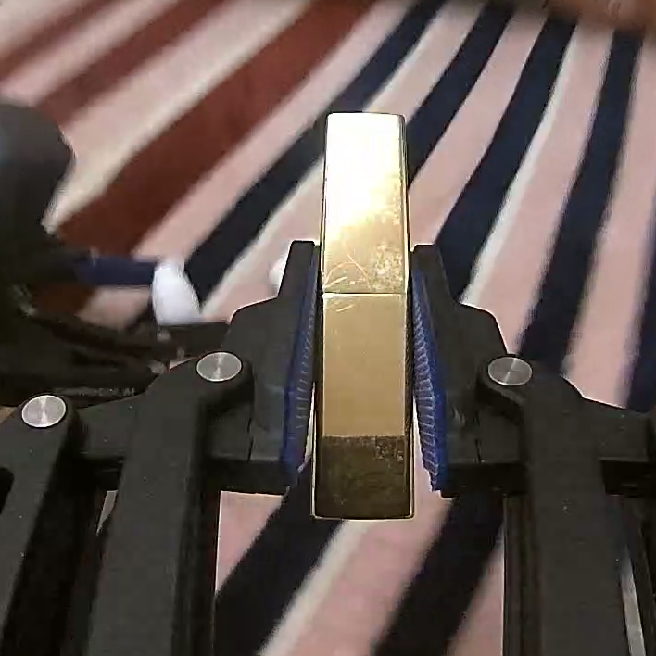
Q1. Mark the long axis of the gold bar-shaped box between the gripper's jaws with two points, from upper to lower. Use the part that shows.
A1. (366, 113) and (363, 519)

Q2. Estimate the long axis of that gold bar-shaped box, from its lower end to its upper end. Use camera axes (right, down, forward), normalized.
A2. (0.03, -0.98, 0.21)

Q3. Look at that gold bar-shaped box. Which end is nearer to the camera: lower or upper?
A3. Lower

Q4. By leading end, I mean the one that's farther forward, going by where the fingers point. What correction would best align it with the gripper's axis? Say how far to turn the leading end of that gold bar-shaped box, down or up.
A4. Turn it down by 42 deg

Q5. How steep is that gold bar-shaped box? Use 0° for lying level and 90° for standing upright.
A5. 18 deg

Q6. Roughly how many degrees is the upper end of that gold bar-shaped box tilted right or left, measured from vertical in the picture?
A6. 0 deg

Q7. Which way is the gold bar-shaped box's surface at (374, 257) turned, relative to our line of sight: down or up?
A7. Up

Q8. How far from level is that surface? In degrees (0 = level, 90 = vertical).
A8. 17 deg

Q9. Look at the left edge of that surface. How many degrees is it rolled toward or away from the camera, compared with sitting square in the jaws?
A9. Away by 5 deg

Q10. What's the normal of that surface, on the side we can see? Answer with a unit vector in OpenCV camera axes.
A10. (-0.12, -0.24, -0.96)

